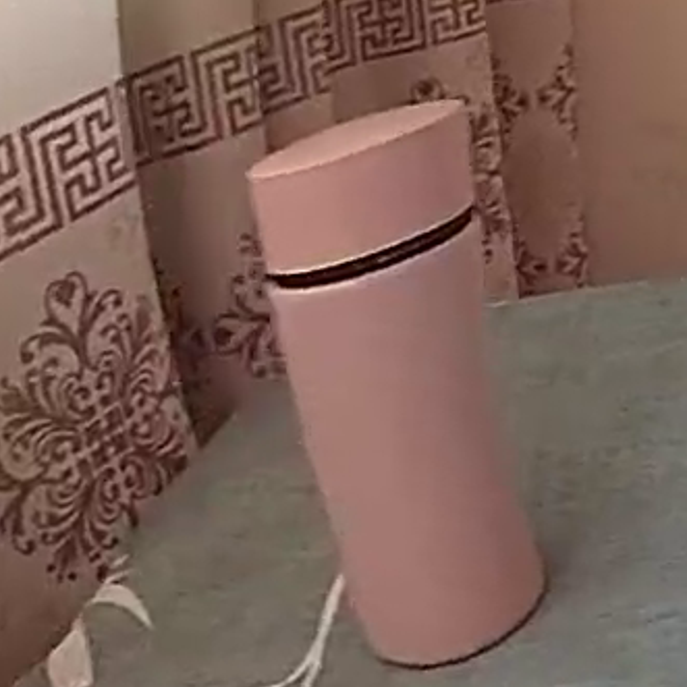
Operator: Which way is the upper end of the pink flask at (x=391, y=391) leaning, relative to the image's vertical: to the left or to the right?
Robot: left
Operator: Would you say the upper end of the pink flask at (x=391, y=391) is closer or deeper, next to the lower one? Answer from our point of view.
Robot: closer
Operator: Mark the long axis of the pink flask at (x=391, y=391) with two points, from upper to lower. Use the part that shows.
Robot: (x=350, y=120) and (x=457, y=659)
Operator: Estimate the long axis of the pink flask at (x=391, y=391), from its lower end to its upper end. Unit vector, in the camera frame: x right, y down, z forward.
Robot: [-0.25, -0.92, -0.29]
